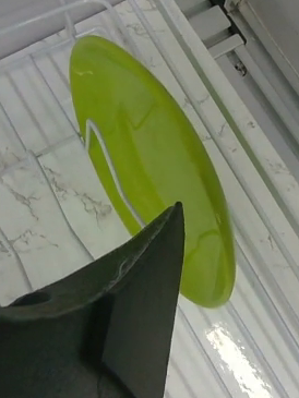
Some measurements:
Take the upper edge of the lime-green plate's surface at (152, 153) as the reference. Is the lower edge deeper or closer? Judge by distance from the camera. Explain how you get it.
Normal (right, down, forward): [-0.81, 0.44, -0.39]
Result: Deeper

